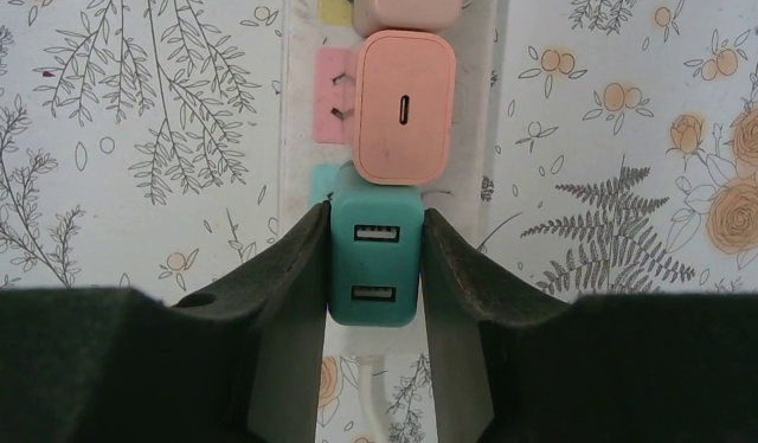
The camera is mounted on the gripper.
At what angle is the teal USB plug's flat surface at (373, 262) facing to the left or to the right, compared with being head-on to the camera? To the right by 4 deg.
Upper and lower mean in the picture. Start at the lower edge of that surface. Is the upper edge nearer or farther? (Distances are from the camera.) Nearer.
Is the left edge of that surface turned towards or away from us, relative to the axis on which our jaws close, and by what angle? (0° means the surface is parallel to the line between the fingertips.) Towards us by 5 deg.
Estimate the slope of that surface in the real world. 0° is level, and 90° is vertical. 5 deg.
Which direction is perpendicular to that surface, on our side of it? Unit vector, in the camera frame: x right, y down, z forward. x=0.07, y=0.27, z=-0.96
